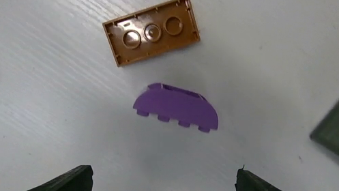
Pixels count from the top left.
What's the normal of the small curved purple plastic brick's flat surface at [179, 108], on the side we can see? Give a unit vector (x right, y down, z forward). (0.03, 0.12, -0.99)
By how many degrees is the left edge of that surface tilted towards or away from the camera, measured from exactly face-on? towards the camera by 4°
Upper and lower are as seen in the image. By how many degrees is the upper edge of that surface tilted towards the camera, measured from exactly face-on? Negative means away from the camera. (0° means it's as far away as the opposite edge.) 10
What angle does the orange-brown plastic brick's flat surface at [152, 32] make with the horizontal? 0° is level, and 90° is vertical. 3°
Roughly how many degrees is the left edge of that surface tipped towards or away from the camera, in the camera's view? 0°
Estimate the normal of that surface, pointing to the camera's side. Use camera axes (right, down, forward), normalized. (0.05, 0.20, -0.98)
